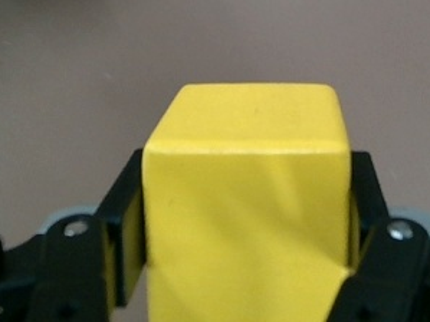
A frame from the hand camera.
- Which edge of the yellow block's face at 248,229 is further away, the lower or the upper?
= The lower edge.
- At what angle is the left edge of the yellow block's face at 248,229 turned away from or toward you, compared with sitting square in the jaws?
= 2 deg away from me.
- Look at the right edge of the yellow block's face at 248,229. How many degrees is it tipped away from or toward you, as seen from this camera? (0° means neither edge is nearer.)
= 7 deg toward me.
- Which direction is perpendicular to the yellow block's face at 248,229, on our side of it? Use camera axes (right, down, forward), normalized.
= [-0.16, 0.35, -0.92]
